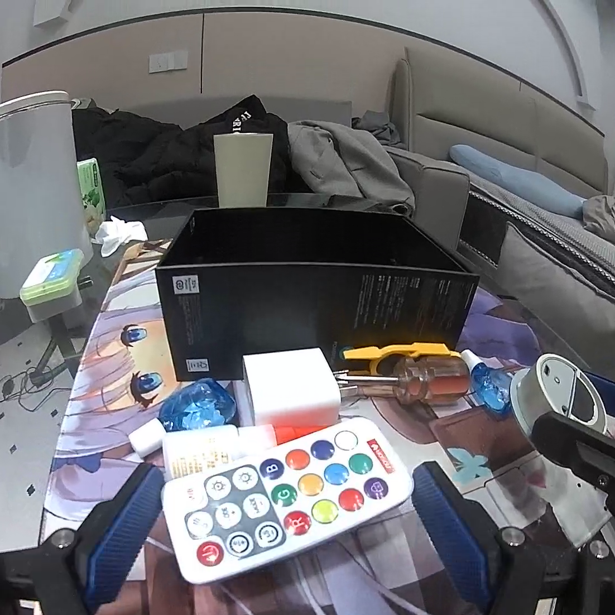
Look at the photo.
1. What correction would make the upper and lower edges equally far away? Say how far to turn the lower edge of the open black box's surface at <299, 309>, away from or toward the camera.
turn it toward the camera by 31 deg
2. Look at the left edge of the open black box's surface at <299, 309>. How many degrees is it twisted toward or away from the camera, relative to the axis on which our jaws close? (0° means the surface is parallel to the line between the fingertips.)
toward the camera by 5 deg
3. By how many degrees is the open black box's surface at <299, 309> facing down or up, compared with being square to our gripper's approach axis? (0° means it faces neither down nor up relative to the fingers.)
down by 25 deg
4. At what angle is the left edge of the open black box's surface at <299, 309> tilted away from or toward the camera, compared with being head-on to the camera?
toward the camera by 8 deg
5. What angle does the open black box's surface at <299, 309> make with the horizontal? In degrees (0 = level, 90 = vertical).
90 deg
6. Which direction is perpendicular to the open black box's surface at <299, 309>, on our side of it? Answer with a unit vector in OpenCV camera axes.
[0.14, 0.50, -0.85]
